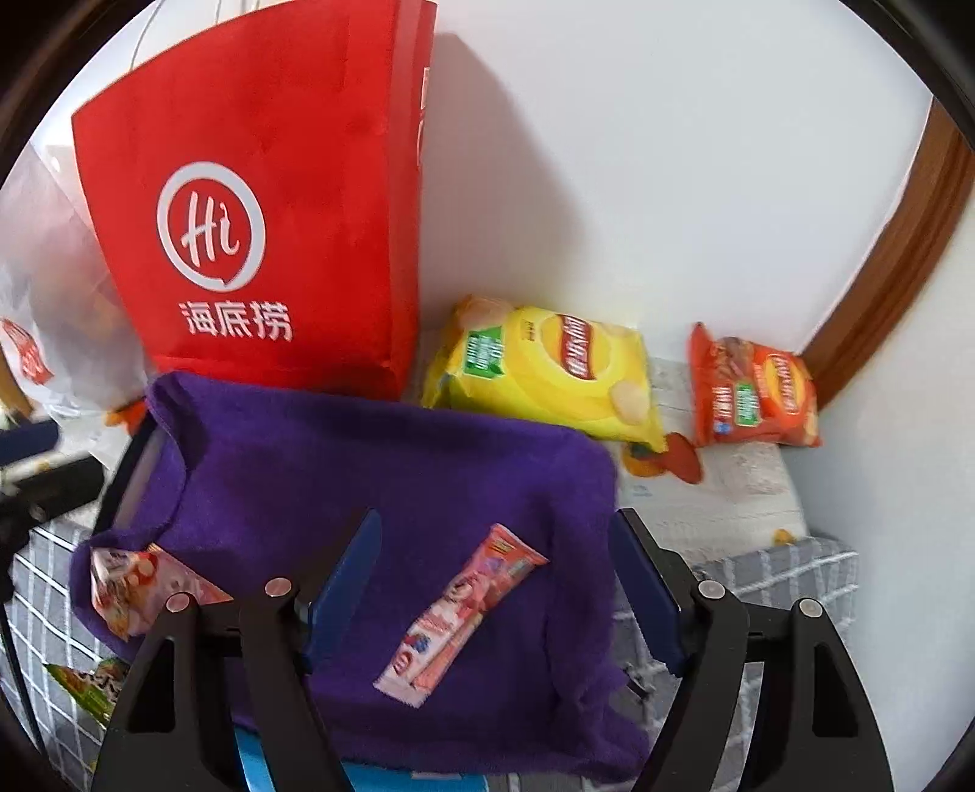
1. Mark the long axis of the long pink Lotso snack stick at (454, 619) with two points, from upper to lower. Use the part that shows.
(518, 536) and (387, 696)
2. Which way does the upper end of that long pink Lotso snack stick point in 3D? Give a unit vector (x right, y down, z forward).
[0.53, -0.40, 0.75]
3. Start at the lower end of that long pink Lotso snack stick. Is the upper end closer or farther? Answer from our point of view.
farther
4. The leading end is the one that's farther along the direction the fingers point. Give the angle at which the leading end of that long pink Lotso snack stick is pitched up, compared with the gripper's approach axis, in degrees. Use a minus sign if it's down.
16
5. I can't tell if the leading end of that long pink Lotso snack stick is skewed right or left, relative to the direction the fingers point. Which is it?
right
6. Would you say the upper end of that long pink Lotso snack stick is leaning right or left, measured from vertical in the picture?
right
